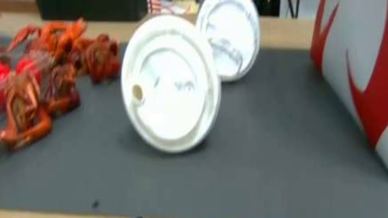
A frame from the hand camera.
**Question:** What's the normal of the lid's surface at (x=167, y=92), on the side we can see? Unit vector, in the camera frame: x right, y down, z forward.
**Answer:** [-0.11, 0.04, -0.99]

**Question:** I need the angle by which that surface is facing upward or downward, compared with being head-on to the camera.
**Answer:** 0°

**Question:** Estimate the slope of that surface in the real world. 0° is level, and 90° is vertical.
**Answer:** 70°

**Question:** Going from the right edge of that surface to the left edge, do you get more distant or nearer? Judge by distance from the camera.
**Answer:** more distant

